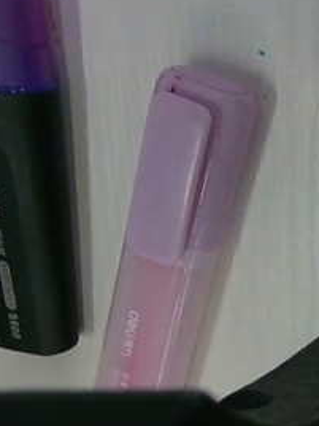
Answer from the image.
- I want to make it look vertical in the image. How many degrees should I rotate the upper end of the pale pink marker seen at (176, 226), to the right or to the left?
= Turn it 12 degrees left
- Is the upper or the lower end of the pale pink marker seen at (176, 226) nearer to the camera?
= Upper
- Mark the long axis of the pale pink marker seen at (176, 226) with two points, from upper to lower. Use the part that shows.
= (211, 71) and (140, 390)
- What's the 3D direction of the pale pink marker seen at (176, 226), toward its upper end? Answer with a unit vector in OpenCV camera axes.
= x=0.16, y=-0.86, z=-0.48
